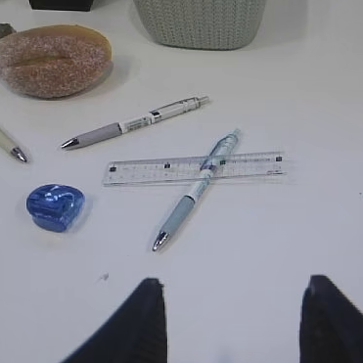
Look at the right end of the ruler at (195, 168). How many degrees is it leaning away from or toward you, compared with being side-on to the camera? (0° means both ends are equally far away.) 3° toward
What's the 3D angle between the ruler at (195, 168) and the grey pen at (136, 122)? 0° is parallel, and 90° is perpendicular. 25°
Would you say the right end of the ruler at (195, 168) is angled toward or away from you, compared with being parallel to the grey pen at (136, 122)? toward
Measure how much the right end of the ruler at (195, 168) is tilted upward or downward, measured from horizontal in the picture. 4° up
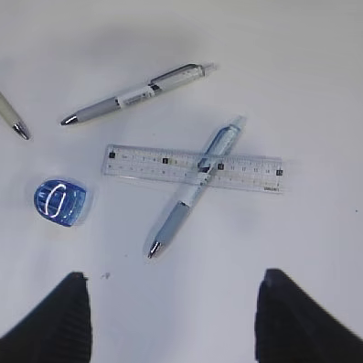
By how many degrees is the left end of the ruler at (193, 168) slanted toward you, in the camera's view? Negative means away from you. -6
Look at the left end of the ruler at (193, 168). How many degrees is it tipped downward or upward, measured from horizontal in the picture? 7° up
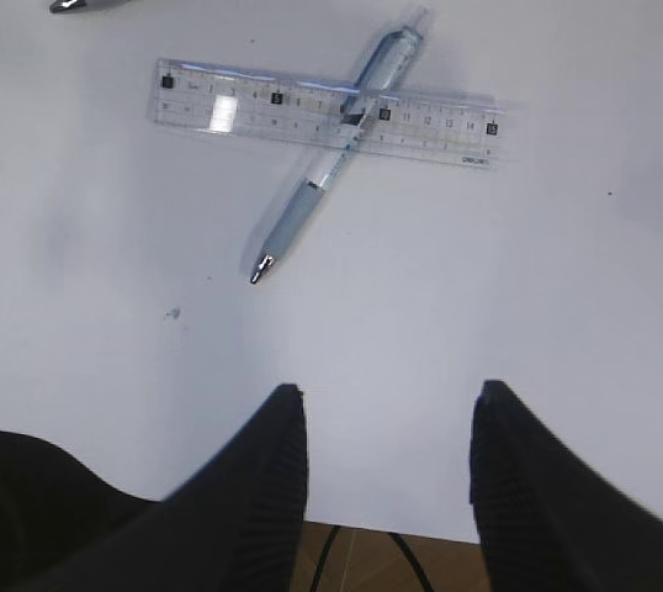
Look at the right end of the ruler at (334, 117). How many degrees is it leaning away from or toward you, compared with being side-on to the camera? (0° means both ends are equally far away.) 4° toward
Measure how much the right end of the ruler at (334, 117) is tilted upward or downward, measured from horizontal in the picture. 8° down
